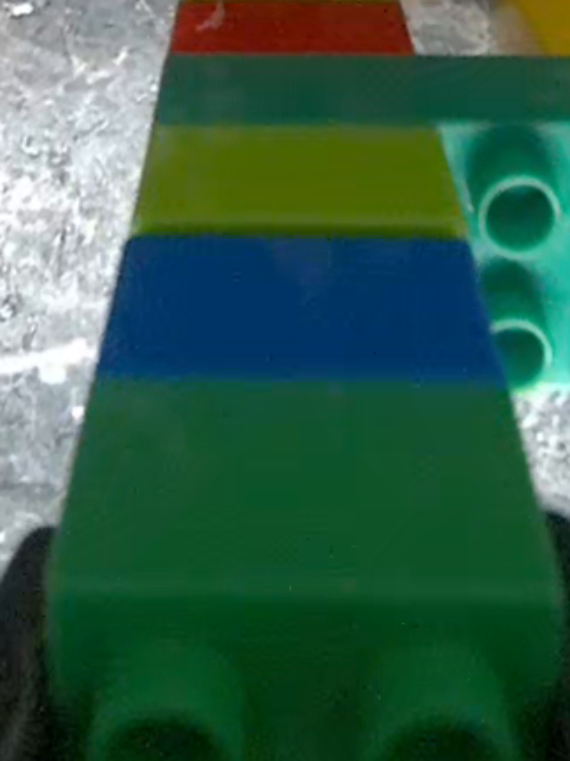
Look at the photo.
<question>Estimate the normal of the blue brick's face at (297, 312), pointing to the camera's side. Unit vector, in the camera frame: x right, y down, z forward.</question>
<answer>x=0.01, y=-0.78, z=-0.63</answer>
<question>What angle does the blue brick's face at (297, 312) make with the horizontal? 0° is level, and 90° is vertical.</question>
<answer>86 deg</answer>
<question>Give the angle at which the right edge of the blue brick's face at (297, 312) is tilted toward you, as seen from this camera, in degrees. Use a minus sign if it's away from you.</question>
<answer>-2</answer>
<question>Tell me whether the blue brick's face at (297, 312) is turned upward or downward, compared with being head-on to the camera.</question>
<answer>Up</answer>
